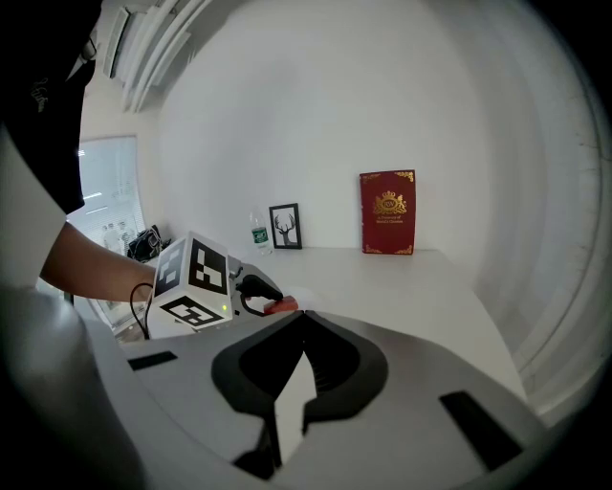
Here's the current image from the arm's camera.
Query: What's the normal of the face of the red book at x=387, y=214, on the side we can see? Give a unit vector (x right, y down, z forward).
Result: (-0.47, 0.32, -0.82)
